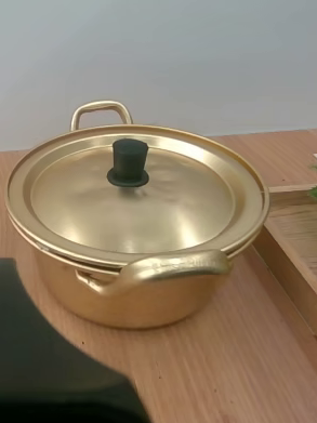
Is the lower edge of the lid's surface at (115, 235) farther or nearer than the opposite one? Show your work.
Normal (right, down, forward): (0.08, -0.80, -0.59)
Result: nearer
